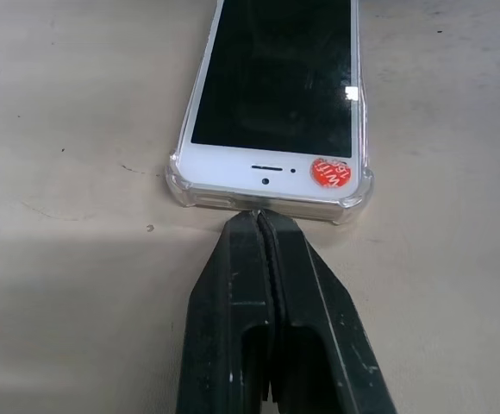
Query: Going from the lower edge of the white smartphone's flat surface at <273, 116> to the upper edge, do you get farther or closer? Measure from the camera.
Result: farther
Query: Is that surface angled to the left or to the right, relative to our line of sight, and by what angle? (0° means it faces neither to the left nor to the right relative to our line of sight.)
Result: right by 4 deg
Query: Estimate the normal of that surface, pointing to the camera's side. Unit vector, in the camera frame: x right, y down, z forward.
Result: x=0.00, y=-0.44, z=-0.90
